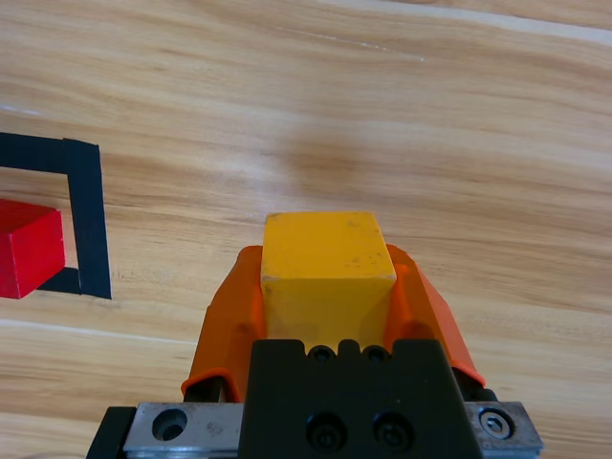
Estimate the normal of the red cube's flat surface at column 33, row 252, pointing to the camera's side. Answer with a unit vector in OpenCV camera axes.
[1.00, 0.04, 0.02]

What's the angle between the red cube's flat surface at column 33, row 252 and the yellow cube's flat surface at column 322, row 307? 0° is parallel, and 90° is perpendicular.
90°.

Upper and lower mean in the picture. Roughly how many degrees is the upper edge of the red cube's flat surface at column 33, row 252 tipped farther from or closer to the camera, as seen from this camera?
5° closer to the camera.

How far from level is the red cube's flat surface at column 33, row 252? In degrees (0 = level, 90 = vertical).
88°.

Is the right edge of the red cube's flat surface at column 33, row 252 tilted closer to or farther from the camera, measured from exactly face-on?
Farther from the camera.

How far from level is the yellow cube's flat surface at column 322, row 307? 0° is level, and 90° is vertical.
8°.

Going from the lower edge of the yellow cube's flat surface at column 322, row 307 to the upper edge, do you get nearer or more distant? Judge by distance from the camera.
Nearer.

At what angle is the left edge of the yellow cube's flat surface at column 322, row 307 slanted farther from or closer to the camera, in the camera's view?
3° closer to the camera.

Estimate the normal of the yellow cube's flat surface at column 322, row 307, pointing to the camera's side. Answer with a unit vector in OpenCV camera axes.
[0.01, 0.50, -0.86]

